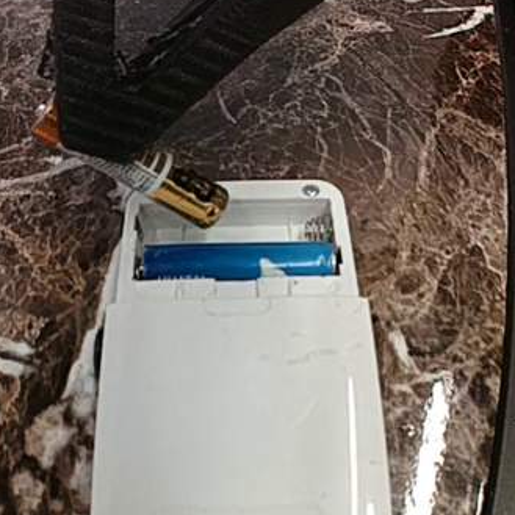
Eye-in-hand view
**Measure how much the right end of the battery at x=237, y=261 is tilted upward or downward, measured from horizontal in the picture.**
1° up.

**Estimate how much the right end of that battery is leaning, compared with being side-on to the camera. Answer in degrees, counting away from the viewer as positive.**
-2

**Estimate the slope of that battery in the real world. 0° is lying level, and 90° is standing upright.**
1°.

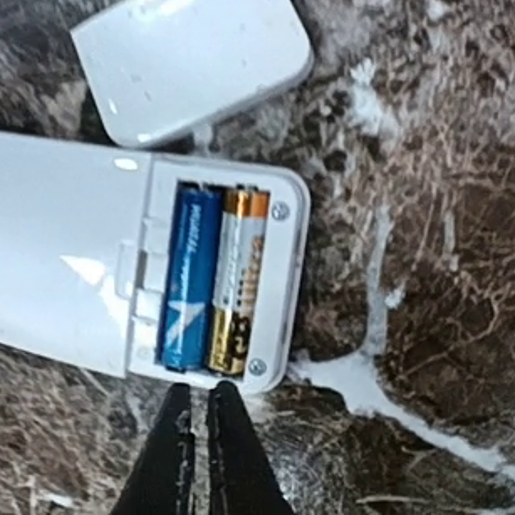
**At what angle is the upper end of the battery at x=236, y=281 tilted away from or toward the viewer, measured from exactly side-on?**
13° toward.

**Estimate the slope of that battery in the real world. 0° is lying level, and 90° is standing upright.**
3°.

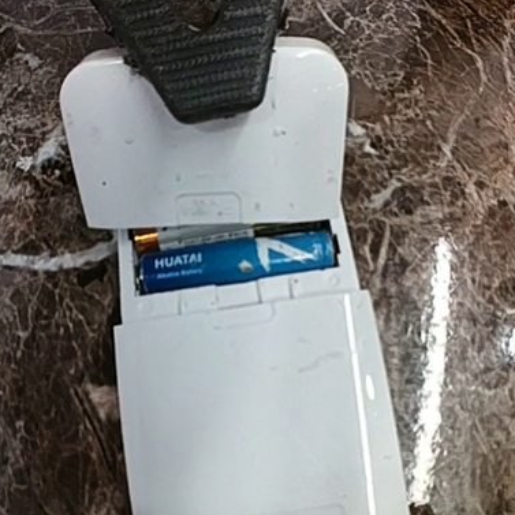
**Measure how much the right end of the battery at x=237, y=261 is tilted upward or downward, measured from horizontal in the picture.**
9° up.

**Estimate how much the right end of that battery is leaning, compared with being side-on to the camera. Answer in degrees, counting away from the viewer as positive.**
-4

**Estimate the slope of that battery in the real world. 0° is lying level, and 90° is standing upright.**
2°.

